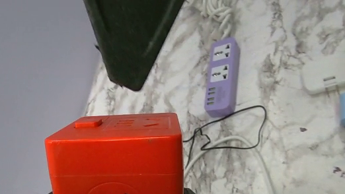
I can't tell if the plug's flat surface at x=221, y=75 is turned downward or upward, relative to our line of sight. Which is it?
Up
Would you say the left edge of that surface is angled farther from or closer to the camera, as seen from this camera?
Farther
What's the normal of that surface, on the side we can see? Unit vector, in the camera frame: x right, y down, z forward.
x=-0.48, y=-0.50, z=-0.72
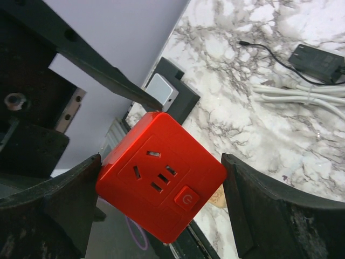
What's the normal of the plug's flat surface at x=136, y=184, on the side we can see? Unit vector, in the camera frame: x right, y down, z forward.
x=0.17, y=0.07, z=-0.98
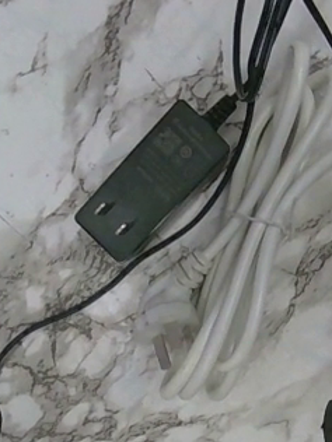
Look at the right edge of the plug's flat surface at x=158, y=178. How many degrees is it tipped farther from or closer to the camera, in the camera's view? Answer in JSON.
{"direction": "closer", "degrees": 5}
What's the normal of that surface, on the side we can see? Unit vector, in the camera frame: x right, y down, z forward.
x=-0.07, y=-0.01, z=-1.00
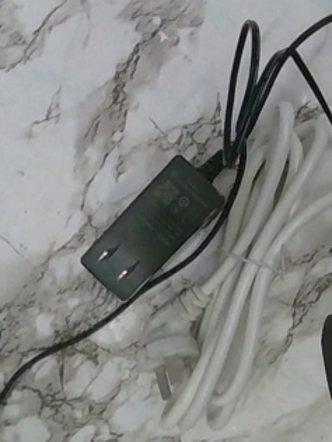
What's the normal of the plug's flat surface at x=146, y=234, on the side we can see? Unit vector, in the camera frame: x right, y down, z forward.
x=-0.11, y=0.01, z=-0.99
